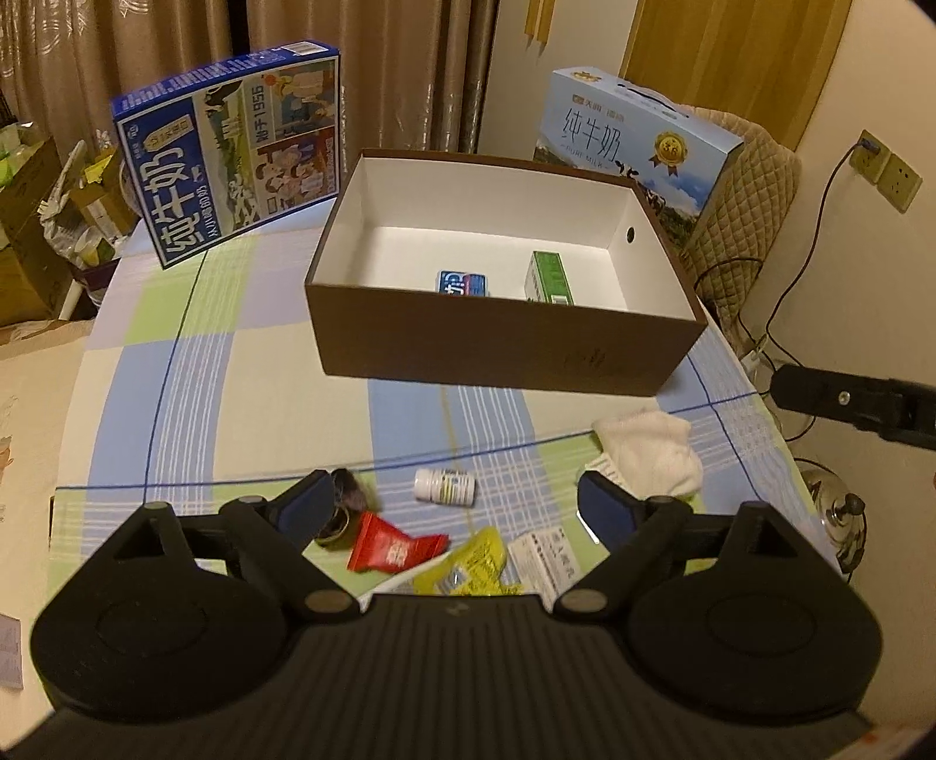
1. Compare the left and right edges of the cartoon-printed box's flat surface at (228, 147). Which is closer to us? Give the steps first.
Normal (right, down, forward): [0.64, 0.68, -0.35]
Result: left
